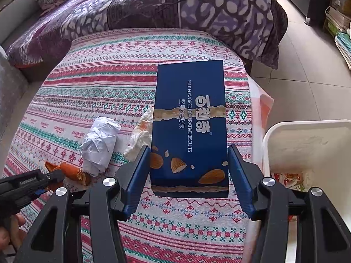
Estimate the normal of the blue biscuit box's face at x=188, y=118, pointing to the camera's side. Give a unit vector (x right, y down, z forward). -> [-0.22, -0.15, -0.96]
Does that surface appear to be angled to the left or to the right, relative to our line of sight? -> Left.
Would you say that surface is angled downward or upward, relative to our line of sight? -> Up.
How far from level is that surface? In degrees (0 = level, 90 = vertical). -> 17 deg.
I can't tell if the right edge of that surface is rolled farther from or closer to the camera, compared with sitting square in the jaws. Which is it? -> Closer.
